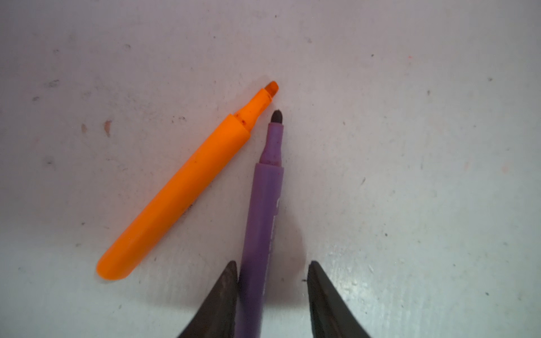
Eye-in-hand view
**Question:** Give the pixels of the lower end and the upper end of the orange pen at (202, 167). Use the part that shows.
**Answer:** (104, 279) and (276, 83)

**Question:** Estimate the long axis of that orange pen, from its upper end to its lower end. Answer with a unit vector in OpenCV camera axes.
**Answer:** (-0.68, 0.73, 0.02)

